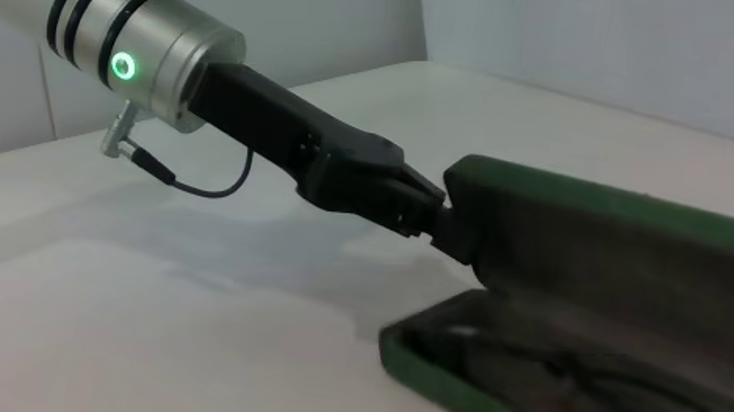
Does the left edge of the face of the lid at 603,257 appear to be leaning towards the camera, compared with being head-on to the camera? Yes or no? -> no
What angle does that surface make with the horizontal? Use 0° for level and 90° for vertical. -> 82 degrees
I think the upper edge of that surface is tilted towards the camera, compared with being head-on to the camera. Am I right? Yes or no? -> yes
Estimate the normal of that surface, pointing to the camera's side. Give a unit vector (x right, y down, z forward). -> x=-0.72, y=0.44, z=-0.54
